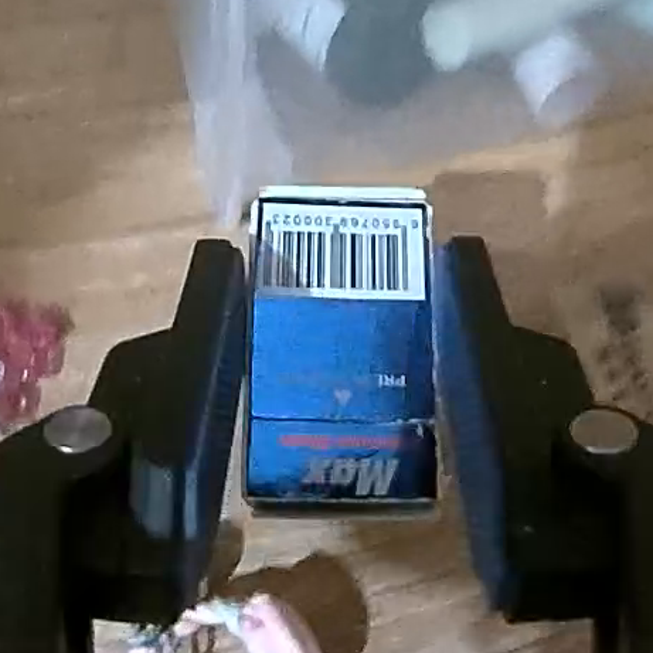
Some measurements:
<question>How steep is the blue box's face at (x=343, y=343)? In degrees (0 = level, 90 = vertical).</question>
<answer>9°.</answer>
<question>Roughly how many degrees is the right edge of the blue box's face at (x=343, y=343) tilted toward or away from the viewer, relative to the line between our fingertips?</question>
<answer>0°.</answer>
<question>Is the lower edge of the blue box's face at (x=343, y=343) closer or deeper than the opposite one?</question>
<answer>Closer.</answer>
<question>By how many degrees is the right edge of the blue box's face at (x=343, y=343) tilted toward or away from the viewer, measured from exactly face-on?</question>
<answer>0°.</answer>
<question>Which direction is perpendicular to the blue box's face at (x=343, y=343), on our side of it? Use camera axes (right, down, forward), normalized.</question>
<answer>[-0.01, -0.31, -0.95]</answer>
